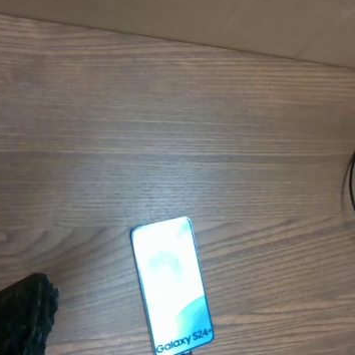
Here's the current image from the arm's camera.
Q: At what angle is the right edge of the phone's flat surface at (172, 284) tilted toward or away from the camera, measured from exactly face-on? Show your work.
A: Normal (right, down, forward): (0.23, -0.14, -0.96)
Result: away from the camera by 13°
